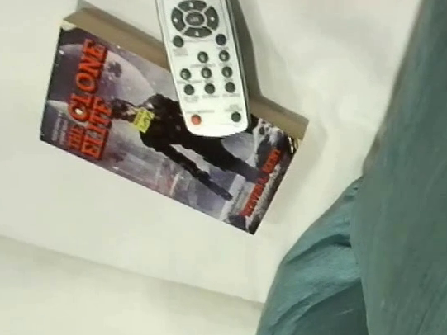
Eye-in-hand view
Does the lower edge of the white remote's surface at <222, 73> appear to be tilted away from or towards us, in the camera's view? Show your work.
Normal (right, down, forward): (-0.16, 0.32, -0.93)
Result: Away
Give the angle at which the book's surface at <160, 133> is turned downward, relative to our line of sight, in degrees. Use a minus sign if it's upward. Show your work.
Normal (right, down, forward): (-0.25, 0.48, -0.84)
Result: 28
